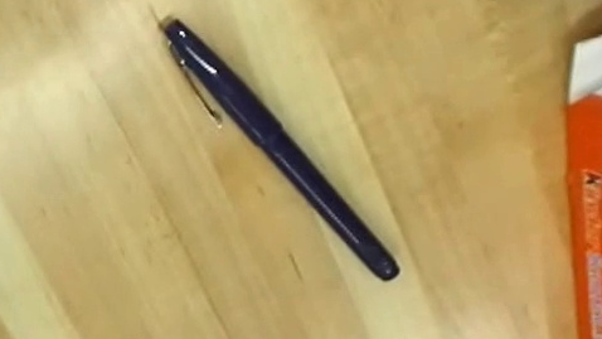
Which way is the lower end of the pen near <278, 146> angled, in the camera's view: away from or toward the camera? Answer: away
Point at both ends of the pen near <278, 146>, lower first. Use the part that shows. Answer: <395, 278> and <167, 21>
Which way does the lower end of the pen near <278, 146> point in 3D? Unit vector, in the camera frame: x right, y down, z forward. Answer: [0.58, 0.70, 0.42]
